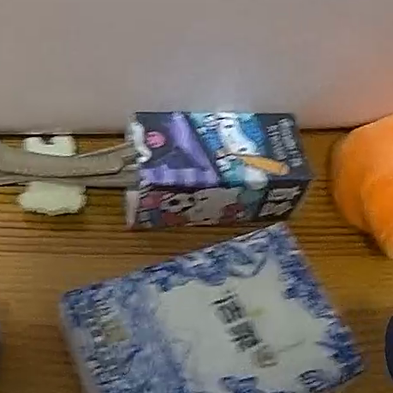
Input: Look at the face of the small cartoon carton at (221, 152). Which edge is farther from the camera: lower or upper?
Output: upper
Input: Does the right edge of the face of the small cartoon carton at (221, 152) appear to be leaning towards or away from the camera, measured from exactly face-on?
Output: away
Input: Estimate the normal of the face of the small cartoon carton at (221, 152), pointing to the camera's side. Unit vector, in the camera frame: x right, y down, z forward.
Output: (0.22, -0.38, -0.90)
